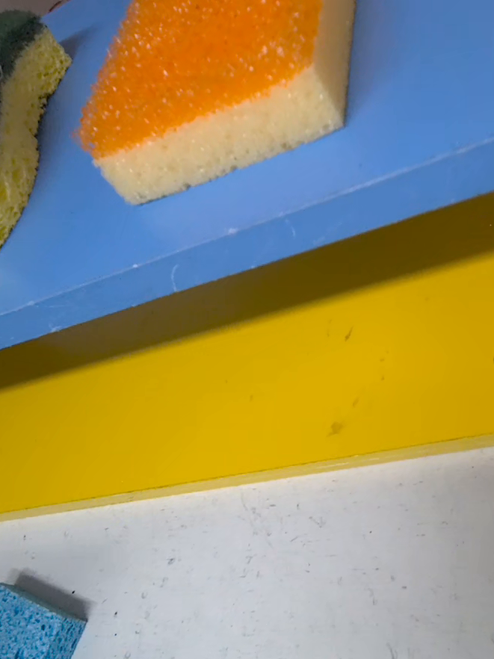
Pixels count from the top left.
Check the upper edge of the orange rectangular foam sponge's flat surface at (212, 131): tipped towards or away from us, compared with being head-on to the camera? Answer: towards us
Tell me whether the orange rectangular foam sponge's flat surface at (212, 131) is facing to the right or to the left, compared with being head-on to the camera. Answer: to the left
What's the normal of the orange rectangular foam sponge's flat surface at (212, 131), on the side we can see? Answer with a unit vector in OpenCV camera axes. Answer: (-0.21, 0.77, -0.60)
